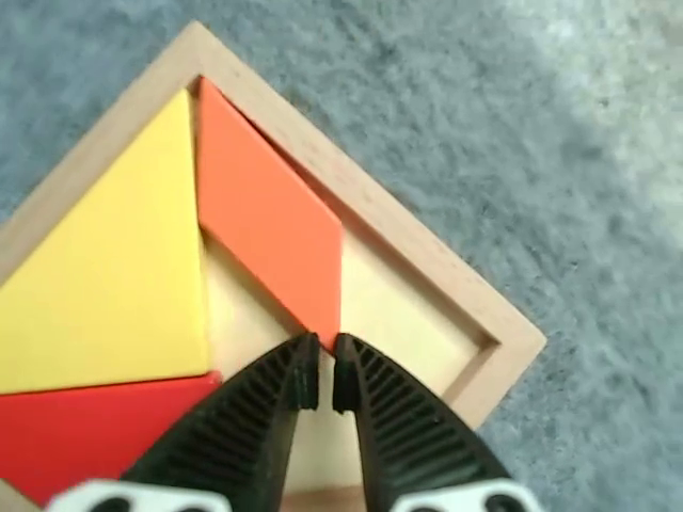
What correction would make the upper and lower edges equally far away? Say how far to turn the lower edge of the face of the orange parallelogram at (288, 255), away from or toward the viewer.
turn it toward the viewer by 3°

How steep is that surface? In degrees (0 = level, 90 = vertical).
8°

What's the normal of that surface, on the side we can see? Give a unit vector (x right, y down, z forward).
(0.22, 0.05, -0.97)

